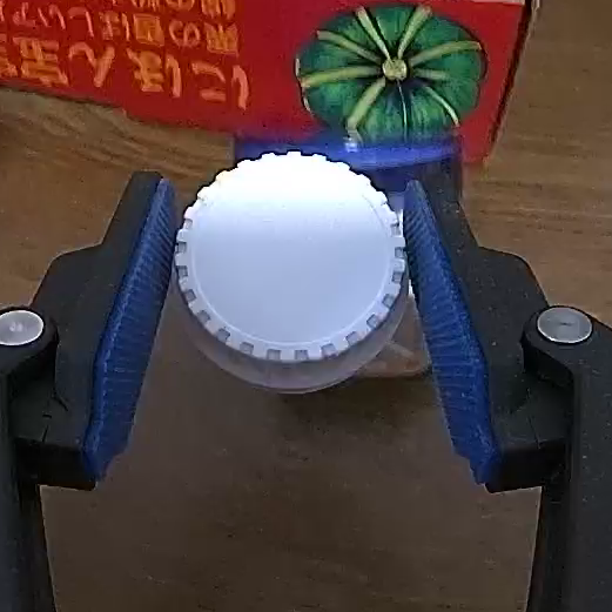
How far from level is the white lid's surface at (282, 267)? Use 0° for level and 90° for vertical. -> 20°
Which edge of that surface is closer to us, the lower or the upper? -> the lower edge
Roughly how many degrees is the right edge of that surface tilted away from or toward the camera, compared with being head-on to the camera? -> 0°
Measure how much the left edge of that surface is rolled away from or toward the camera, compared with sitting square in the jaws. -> 0°
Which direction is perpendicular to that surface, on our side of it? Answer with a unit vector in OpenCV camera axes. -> x=0.02, y=-0.23, z=-0.97
